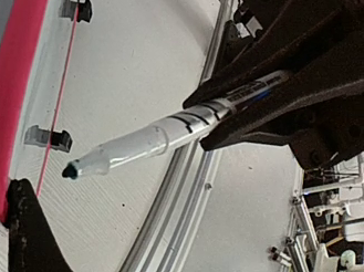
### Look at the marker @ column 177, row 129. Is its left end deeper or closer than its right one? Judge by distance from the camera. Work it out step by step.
Ends: left column 62, row 174; right column 288, row 71
Axis, right to left (right, down, forward): x=-0.70, y=0.31, z=-0.65
Result: closer

